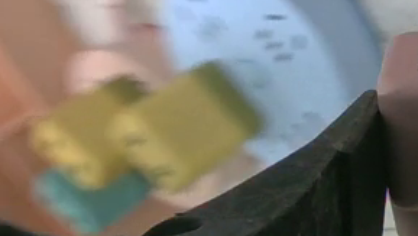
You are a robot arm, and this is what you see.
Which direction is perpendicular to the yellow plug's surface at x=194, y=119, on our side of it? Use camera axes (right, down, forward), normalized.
[0.26, -0.35, -0.90]
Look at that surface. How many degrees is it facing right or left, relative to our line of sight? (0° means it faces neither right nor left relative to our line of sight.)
Right by 15 degrees.
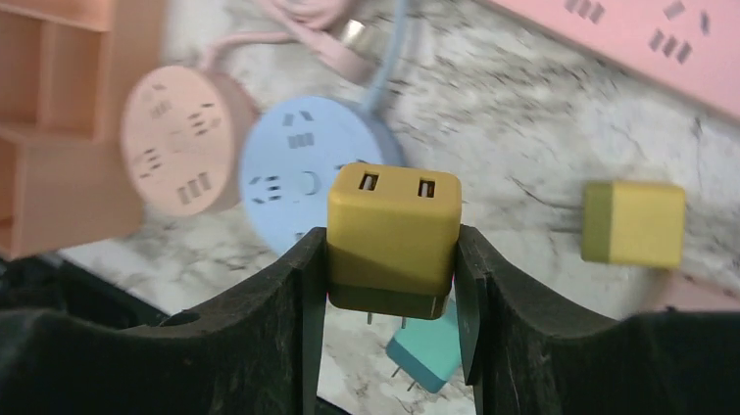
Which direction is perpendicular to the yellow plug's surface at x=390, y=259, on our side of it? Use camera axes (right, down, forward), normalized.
[-0.16, 0.44, -0.88]
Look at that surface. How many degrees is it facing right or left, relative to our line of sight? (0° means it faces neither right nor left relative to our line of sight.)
Left by 8 degrees.
